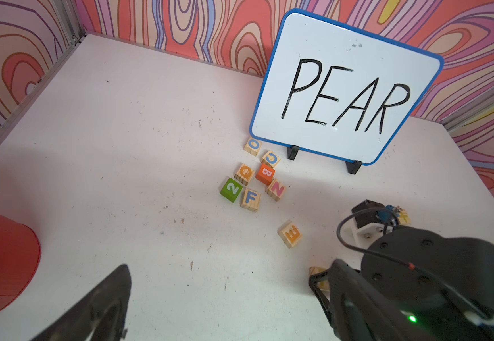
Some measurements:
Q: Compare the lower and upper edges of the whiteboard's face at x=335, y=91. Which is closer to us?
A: upper
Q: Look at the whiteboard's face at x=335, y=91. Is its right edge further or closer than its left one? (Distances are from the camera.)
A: further
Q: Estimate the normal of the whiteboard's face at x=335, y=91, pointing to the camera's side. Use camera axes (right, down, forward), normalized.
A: (0.09, 0.54, -0.84)
